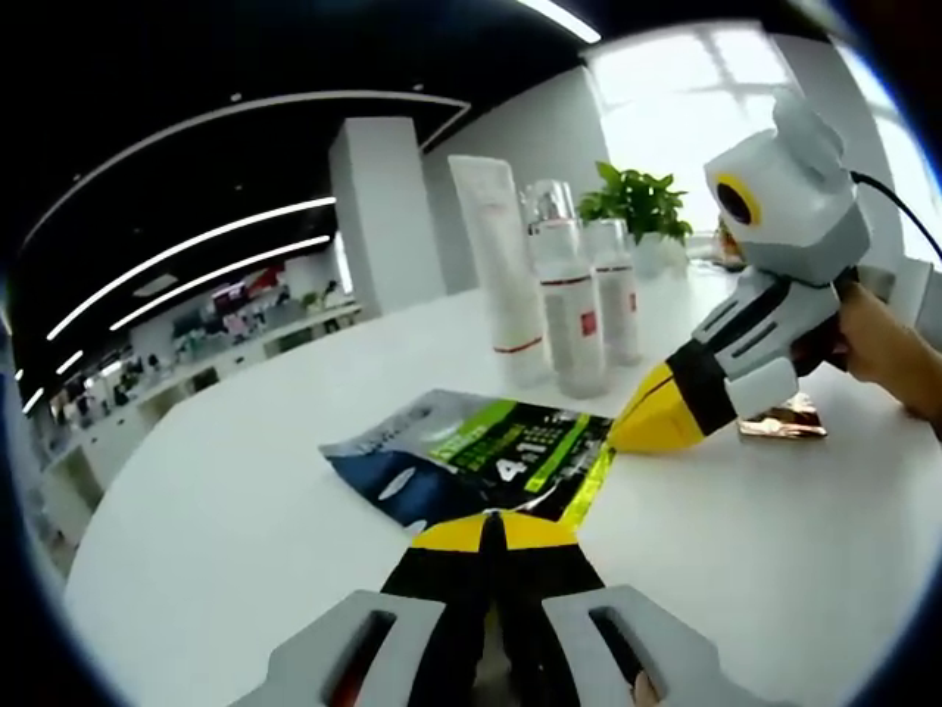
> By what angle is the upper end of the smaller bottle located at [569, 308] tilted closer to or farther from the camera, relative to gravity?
5 degrees farther from the camera.
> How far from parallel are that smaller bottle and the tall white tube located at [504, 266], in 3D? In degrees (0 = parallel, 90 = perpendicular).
0 degrees.
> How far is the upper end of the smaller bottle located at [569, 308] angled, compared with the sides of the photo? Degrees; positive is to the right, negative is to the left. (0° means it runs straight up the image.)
-9
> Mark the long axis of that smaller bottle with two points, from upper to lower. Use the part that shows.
[552, 219] and [581, 398]
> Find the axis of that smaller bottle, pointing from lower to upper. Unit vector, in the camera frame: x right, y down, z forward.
x=-0.21, y=-0.96, z=-0.19
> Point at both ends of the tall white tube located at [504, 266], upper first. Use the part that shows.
[477, 150] and [527, 385]
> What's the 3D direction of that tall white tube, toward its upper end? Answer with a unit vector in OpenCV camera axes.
x=-0.22, y=-0.96, z=-0.20
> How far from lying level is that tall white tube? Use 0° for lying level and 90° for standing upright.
85 degrees.
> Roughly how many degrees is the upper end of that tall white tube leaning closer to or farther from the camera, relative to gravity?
5 degrees farther from the camera.
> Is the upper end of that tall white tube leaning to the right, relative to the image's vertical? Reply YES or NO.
NO
